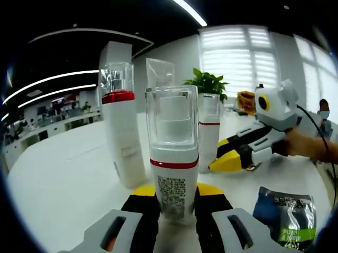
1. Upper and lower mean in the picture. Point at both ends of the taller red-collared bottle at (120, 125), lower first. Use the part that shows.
(134, 188) and (117, 61)
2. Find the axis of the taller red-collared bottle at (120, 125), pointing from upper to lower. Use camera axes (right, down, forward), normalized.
x=0.07, y=0.98, z=0.18
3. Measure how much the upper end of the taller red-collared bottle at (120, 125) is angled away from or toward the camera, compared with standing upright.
away from the camera by 4 deg
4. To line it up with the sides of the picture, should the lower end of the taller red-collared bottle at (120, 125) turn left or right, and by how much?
turn it left by 8 deg
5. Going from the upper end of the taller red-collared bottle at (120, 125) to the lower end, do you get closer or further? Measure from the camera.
further
